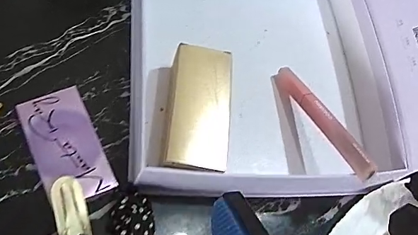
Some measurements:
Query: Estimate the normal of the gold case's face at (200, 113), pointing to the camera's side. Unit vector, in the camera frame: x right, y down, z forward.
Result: [0.28, -0.40, -0.87]
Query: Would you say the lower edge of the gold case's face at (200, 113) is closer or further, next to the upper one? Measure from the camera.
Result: Closer.
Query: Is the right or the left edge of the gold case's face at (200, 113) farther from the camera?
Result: The right edge.
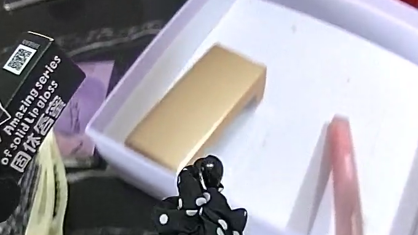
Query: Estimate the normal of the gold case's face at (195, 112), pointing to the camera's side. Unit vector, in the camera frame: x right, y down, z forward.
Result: [-0.05, -0.54, -0.84]
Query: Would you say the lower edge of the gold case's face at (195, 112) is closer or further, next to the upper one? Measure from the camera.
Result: Closer.
